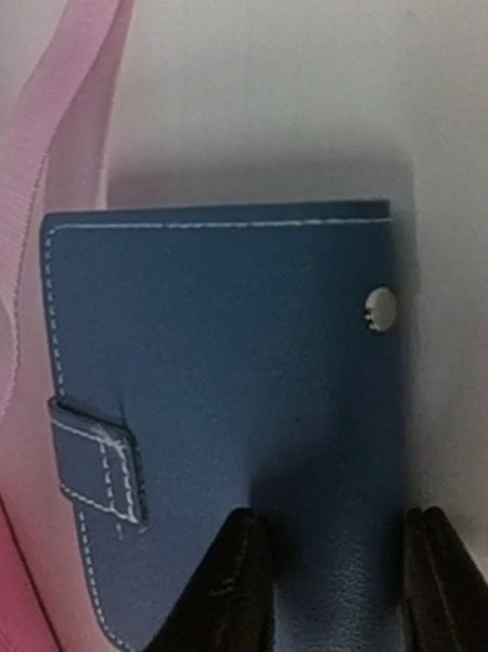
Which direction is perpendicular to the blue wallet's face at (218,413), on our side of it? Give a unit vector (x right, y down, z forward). x=-0.62, y=0.15, z=-0.77
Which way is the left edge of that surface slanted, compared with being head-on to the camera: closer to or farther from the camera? farther
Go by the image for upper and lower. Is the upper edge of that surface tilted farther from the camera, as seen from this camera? nope
